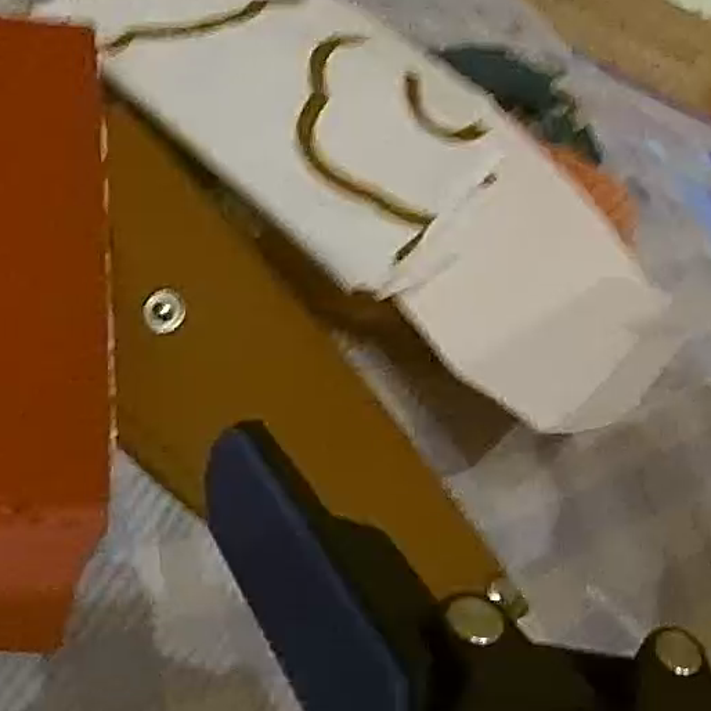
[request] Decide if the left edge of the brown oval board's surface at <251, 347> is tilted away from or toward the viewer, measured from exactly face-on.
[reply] toward the viewer
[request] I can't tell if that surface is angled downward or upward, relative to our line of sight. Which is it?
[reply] upward
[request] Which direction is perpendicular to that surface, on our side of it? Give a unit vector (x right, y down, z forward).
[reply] (0.46, -0.36, -0.81)
